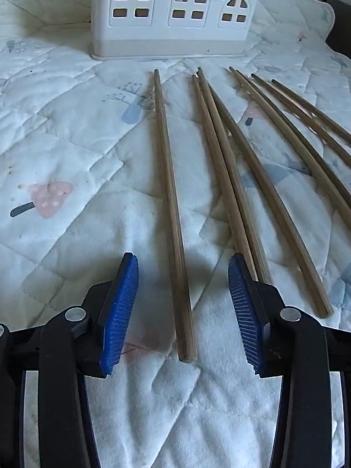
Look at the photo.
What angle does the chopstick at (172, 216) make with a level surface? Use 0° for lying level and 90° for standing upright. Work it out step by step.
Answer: Ends: upper (157, 70); lower (189, 362)
Axis, lower to upper (right, down, forward): [-0.10, -0.86, 0.50]
Up: [0.12, -0.52, -0.84]
Result: 1 degree
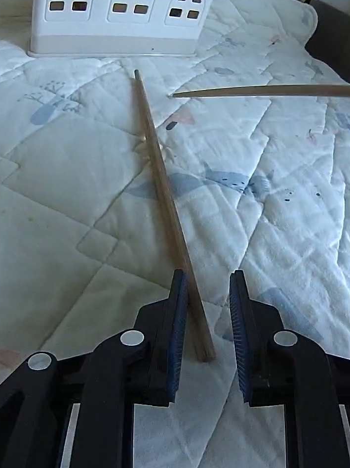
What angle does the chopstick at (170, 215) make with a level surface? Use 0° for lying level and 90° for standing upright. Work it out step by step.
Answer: Ends: lower (212, 360); upper (135, 69)
Axis, upper to lower (right, down, forward): [0.22, 0.82, -0.52]
Up: [0.21, -0.57, -0.79]
Result: 1 degree
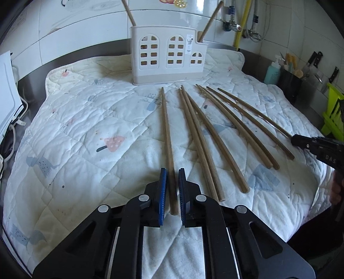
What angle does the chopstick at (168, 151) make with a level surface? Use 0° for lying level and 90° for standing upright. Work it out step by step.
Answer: Ends: upper (162, 87); lower (175, 215)
Axis, lower to upper (right, down, forward): [-0.09, -0.70, 0.71]
Up: [0.05, -0.70, -0.71]
Result: 1 degree
